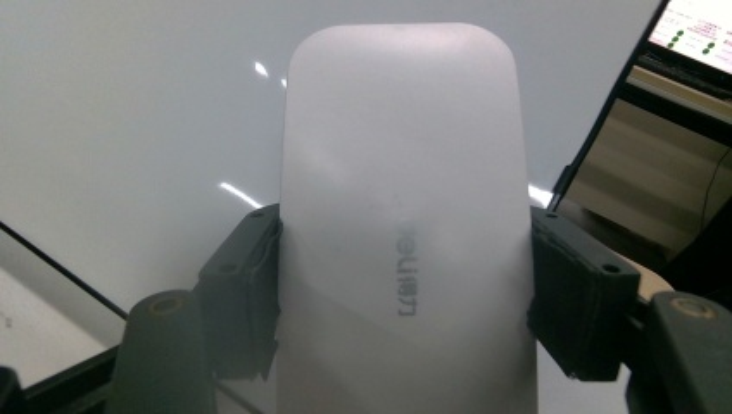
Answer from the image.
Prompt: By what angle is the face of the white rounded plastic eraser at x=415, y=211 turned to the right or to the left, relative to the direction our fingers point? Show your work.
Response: Normal (right, down, forward): x=-0.02, y=-0.20, z=-0.98
Fingers: x=-0.01, y=-0.31, z=0.95
Result: Left by 2°.

